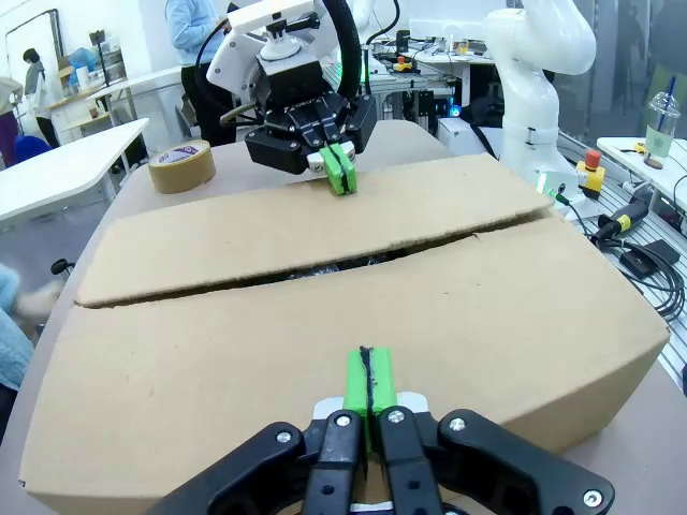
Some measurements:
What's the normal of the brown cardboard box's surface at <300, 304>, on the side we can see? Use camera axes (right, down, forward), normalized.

[-0.08, -0.82, -0.57]

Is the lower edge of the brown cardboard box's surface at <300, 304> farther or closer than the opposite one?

closer

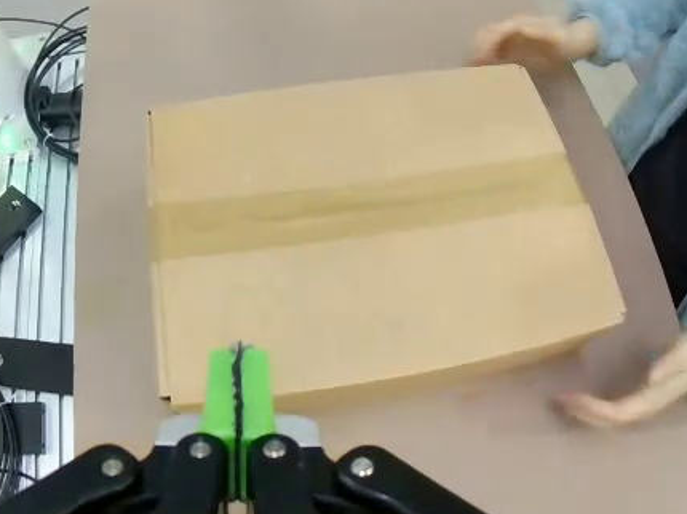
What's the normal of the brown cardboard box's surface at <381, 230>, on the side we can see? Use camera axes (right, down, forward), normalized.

[0.11, -0.40, -0.91]

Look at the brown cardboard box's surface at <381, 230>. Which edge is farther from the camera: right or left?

the right edge

